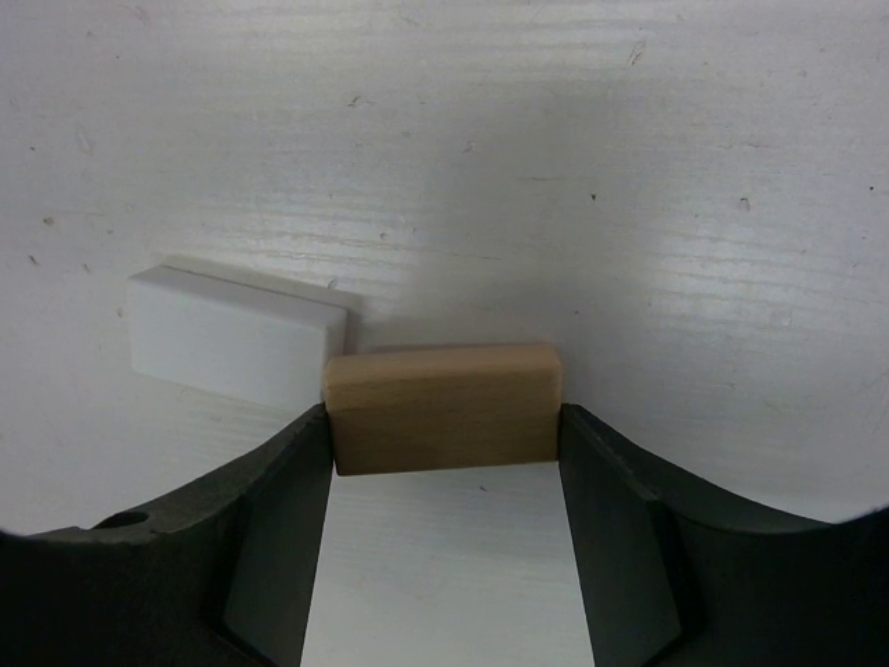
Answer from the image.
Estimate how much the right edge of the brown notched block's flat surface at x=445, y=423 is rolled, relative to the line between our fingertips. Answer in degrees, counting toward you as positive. 0
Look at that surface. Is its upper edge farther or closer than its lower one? Closer
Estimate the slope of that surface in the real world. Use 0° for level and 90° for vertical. 11°
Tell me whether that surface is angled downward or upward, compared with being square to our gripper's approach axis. Up
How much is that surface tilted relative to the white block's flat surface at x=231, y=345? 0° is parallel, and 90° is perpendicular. 9°
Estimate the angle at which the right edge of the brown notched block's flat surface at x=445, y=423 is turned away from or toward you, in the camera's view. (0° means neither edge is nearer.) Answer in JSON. {"direction": "toward", "degrees": 1}
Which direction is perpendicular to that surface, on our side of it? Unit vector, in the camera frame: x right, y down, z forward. x=-0.02, y=0.31, z=-0.95
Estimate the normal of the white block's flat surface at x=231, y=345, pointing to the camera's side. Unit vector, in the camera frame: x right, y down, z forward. x=-0.18, y=0.35, z=-0.92
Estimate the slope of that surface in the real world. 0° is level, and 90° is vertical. 2°
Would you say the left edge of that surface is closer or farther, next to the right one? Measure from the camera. Farther
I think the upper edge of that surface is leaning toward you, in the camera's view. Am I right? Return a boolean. True
